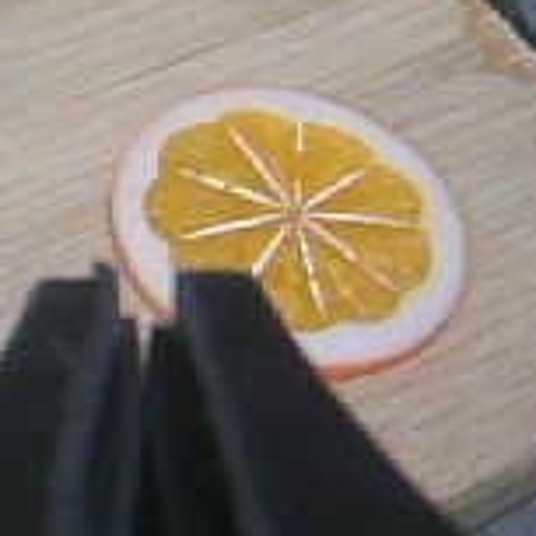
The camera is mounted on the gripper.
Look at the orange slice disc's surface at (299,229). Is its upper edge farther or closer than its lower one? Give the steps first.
Normal (right, down, forward): x=0.18, y=-0.58, z=-0.79
Result: Farther.
